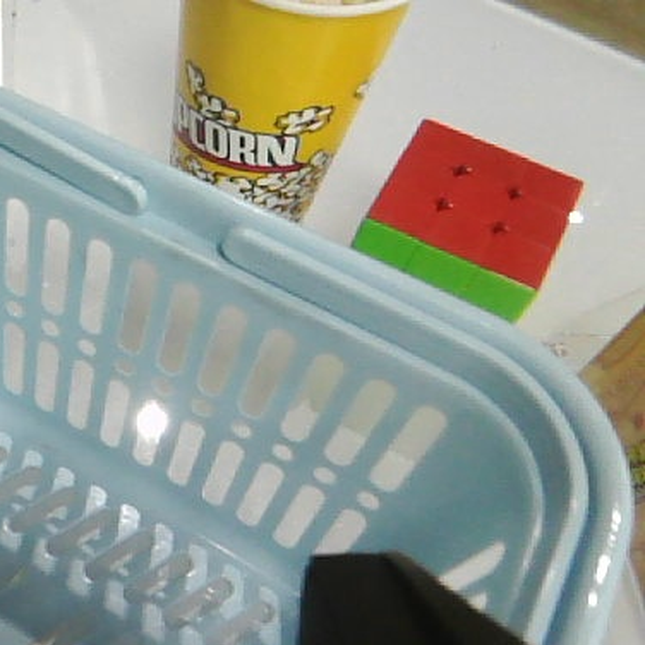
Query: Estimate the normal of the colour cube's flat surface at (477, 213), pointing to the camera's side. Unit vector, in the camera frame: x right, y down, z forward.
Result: x=0.27, y=-0.58, z=-0.77
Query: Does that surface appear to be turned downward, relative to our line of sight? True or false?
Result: False.
